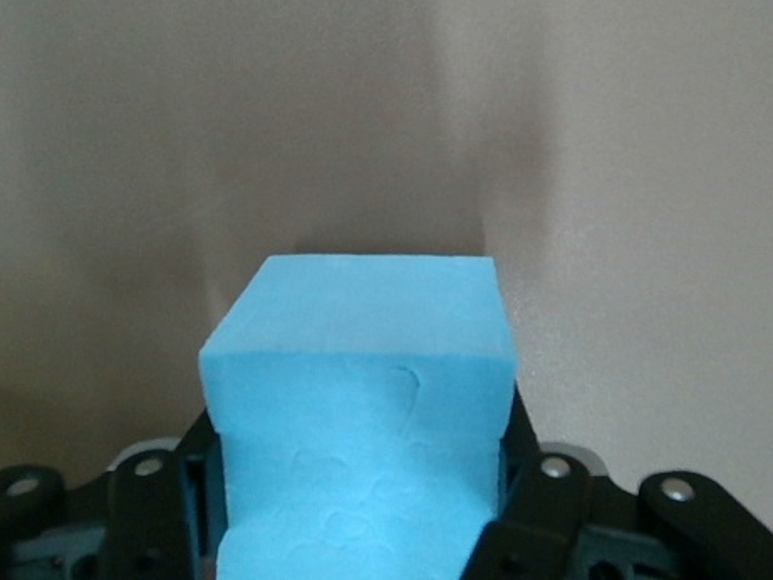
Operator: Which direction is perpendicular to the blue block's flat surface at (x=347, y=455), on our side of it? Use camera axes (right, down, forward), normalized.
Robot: (-0.05, 0.35, -0.93)
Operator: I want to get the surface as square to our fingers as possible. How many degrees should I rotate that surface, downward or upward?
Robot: Turn it 6 degrees up
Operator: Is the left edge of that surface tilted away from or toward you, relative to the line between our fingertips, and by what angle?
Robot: 1 degree away
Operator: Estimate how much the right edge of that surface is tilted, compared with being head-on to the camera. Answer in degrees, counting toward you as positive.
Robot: 7
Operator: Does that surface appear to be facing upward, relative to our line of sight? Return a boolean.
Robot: False
